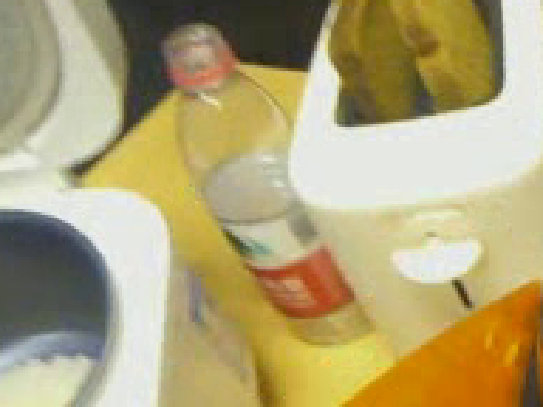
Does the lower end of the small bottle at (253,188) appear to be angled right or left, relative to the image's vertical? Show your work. Ends: lower (334,345); upper (185,27)
Result: Right
